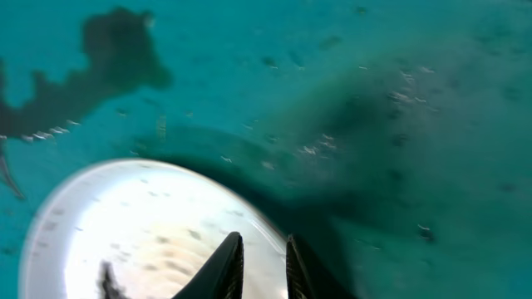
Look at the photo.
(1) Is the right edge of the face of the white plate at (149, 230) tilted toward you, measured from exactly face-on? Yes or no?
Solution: Yes.
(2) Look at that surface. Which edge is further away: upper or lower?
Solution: The lower edge.
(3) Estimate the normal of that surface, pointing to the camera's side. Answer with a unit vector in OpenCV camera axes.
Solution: [-0.25, 0.10, -0.96]
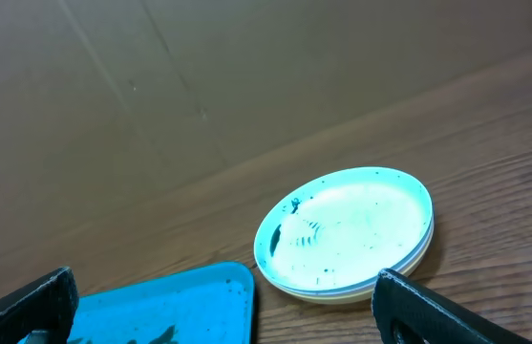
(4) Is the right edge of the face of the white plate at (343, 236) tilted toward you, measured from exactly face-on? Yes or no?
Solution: Yes.
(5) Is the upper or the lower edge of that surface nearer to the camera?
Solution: The lower edge.
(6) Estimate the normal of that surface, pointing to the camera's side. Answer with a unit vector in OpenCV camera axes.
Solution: [-0.44, -0.79, -0.42]
